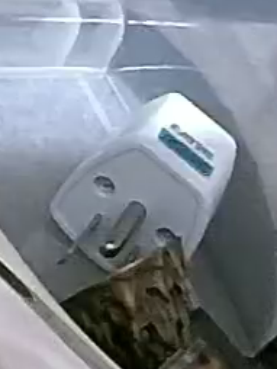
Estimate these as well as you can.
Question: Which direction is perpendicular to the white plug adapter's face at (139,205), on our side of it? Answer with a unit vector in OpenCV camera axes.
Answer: x=-0.19, y=0.02, z=-0.98

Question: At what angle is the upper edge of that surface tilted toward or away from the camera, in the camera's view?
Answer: Toward the camera by 2°.

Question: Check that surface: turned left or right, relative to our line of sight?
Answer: Left.

